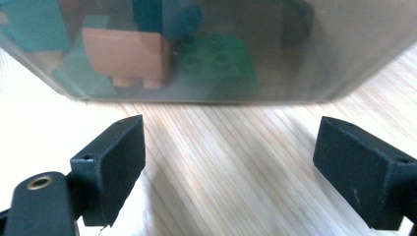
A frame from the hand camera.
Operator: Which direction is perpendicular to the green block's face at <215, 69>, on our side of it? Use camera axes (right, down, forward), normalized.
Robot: x=0.02, y=0.91, z=-0.42
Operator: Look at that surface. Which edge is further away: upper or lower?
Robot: lower
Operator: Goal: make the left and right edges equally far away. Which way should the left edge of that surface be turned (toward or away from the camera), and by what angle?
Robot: turn it away from the camera by 4°
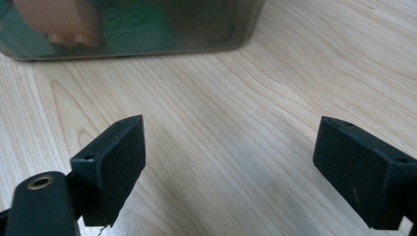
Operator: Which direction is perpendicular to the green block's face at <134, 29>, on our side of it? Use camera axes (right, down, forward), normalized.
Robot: x=0.13, y=0.86, z=-0.50
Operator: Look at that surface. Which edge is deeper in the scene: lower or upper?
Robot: lower
